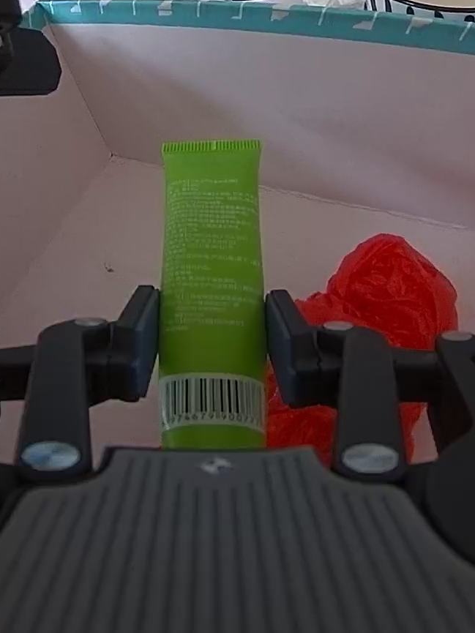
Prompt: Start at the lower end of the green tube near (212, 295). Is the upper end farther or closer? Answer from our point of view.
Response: Farther.

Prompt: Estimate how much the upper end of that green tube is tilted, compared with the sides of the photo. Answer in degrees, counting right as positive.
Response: 0

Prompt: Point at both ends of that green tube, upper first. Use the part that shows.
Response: (211, 140) and (213, 449)

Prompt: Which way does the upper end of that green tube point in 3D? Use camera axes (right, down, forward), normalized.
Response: (-0.02, -0.96, 0.28)

